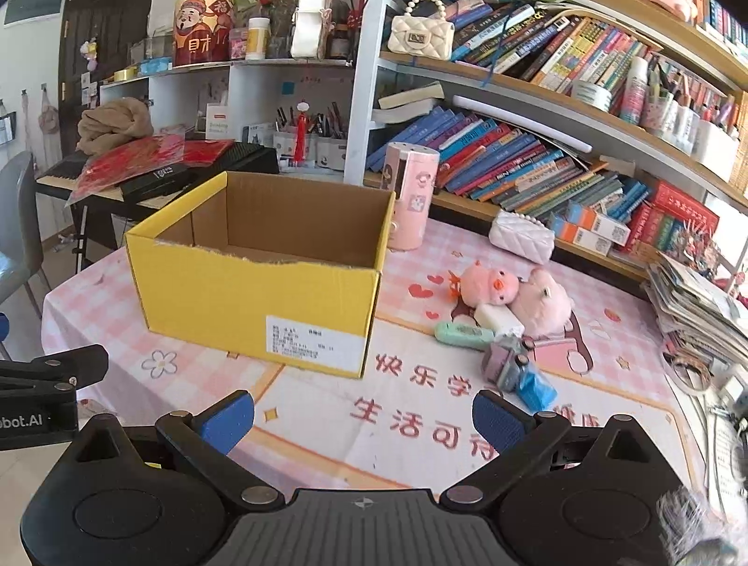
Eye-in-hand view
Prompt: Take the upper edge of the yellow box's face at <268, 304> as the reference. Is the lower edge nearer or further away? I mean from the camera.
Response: further away

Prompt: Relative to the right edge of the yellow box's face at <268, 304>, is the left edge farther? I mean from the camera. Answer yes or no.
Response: yes

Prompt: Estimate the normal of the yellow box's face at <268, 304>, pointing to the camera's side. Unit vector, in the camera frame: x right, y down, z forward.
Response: (-0.11, 0.53, -0.84)

